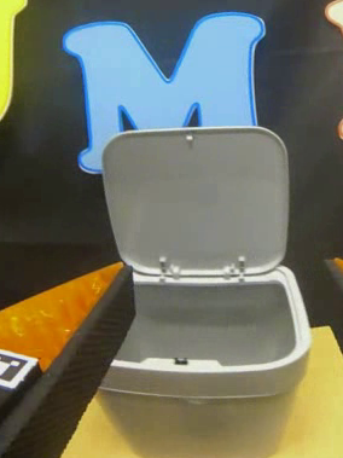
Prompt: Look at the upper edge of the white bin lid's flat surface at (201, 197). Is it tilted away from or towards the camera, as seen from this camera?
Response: Towards.

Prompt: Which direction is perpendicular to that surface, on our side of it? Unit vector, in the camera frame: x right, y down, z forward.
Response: x=-0.06, y=0.53, z=-0.85

